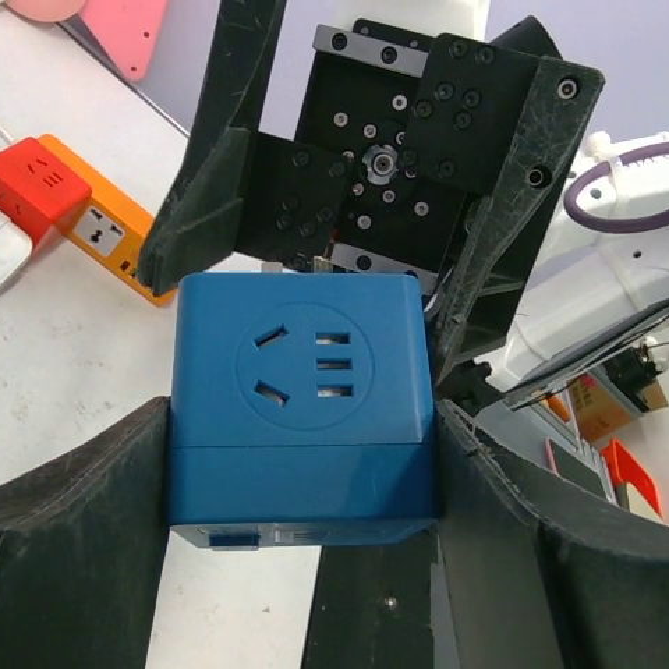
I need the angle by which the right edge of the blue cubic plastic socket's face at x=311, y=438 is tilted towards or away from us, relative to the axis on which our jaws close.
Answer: 4° away
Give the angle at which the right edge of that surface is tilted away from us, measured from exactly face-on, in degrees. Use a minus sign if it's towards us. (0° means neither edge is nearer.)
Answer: 3
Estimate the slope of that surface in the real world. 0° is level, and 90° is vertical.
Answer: 46°
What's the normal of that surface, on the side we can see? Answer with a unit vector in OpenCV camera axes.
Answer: x=0.08, y=-0.26, z=-0.96
